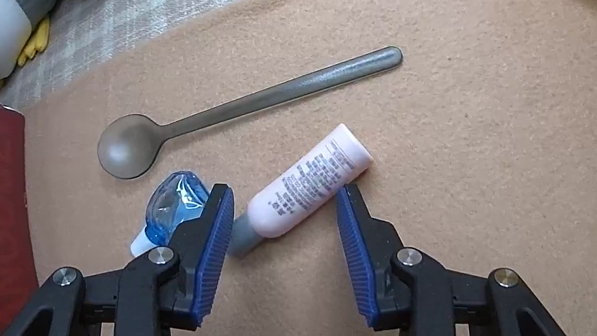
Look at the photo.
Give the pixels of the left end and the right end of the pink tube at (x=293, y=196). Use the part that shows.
(x=226, y=250) and (x=358, y=139)
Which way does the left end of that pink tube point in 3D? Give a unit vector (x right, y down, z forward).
x=-0.72, y=0.64, z=0.28
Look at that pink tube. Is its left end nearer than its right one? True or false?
false
